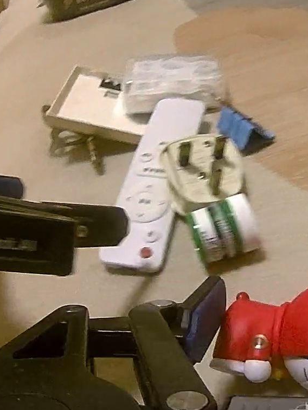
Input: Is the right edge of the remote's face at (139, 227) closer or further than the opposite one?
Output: closer
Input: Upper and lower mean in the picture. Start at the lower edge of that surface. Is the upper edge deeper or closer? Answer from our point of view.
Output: deeper
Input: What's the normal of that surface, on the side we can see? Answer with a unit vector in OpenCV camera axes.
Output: [-0.21, -0.60, -0.77]
